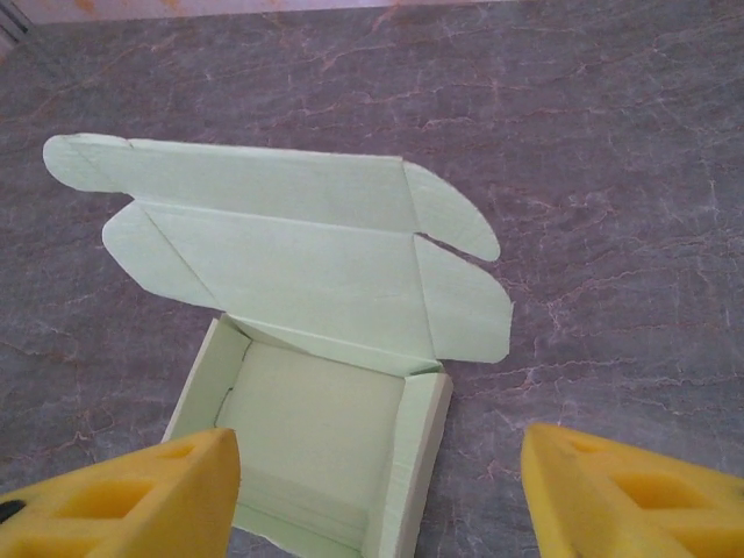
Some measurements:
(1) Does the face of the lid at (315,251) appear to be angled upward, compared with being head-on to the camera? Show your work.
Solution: Normal (right, down, forward): [-0.31, 0.79, -0.53]
Result: no
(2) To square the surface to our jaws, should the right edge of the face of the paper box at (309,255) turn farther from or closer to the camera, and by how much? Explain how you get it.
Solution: Normal (right, down, forward): [-0.30, 0.80, -0.53]
Line between the fingertips: [1.00, 0.00, -0.01]
Result: turn it 17° farther from the camera
